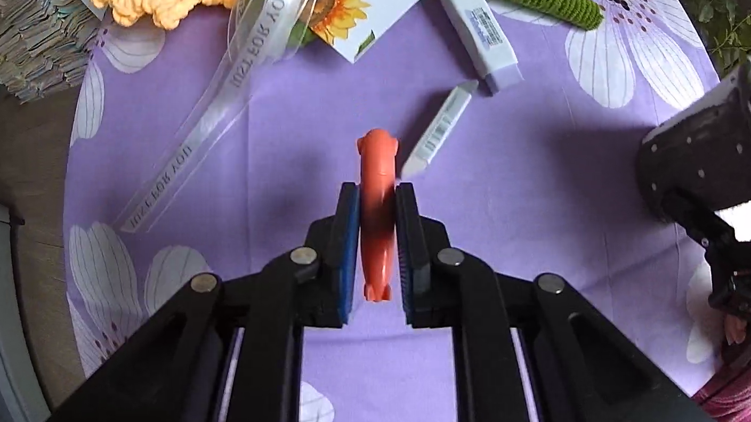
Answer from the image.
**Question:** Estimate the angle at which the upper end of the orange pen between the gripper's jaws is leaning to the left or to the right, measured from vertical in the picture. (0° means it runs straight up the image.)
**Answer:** Left by 1 deg.

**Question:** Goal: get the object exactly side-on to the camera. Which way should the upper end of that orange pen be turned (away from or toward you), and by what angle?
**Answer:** Turn it away from me by 1 deg.

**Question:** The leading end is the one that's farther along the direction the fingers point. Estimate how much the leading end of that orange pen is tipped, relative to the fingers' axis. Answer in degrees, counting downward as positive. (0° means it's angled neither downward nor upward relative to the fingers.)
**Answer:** -57

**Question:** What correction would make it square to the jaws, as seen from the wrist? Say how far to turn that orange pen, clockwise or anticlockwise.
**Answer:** Turn it clockwise by 1 deg.

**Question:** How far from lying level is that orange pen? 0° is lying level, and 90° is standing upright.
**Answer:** 5 deg.

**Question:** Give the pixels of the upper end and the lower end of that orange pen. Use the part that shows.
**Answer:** column 376, row 128 and column 379, row 302

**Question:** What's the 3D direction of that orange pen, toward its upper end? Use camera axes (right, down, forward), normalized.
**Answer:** [-0.02, -1.00, 0.00]

